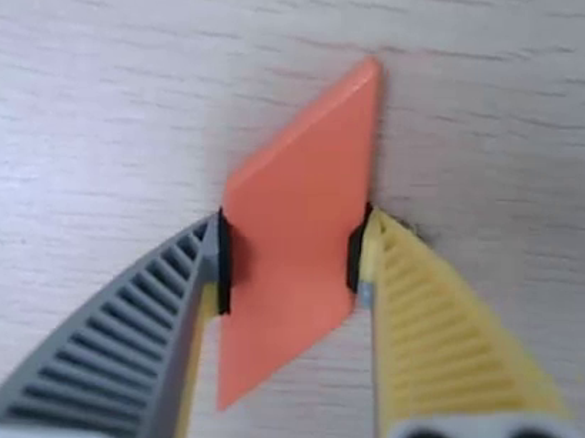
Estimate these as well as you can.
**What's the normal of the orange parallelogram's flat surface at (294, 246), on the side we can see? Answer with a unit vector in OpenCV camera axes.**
x=-0.05, y=0.51, z=-0.86

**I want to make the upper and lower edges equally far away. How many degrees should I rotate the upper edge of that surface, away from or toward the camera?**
turn it away from the camera by 33 degrees

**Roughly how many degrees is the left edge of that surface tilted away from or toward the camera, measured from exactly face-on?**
away by 3 degrees

